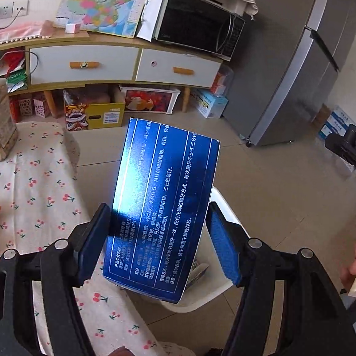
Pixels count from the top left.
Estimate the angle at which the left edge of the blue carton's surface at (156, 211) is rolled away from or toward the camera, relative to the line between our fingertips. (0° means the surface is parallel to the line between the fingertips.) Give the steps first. Normal (right, down, forward): (-0.01, -0.02, -1.00)
Line between the fingertips: (0.99, 0.00, 0.12)
Result: 7° away.
